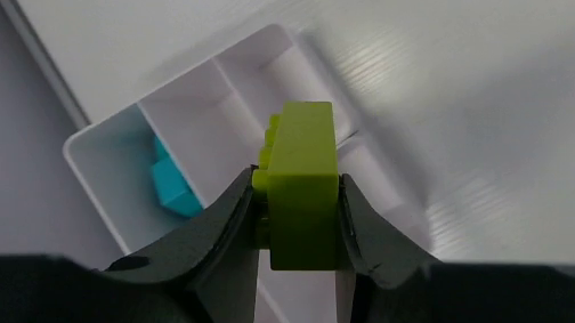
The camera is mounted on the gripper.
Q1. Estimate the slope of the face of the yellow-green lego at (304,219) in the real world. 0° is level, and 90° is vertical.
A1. 16 degrees

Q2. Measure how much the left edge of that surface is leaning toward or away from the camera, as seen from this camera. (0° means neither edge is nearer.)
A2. 0 degrees

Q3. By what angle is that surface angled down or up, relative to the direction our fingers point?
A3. up by 36 degrees

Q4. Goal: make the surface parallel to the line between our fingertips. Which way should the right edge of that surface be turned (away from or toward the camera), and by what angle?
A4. turn it toward the camera by 2 degrees

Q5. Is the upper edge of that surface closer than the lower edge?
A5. yes

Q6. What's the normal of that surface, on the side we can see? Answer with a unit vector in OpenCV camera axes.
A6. [-0.04, 0.33, -0.94]

